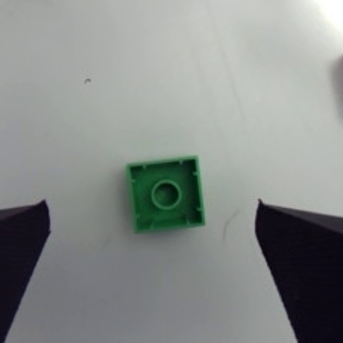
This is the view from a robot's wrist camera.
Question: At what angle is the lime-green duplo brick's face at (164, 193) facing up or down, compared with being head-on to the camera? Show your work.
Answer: Normal (right, down, forward): (0.04, 0.09, -1.00)
Result: down by 9 deg

